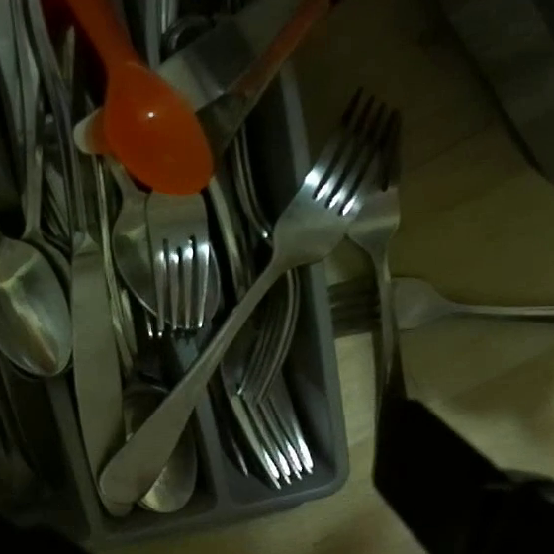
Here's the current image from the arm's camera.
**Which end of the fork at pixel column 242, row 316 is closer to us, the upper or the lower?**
upper

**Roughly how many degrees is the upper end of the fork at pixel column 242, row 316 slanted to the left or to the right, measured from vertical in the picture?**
36 degrees right

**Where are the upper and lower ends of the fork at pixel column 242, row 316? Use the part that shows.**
column 392, row 110 and column 109, row 499

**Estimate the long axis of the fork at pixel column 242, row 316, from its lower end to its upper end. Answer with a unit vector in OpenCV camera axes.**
[0.57, -0.82, -0.10]

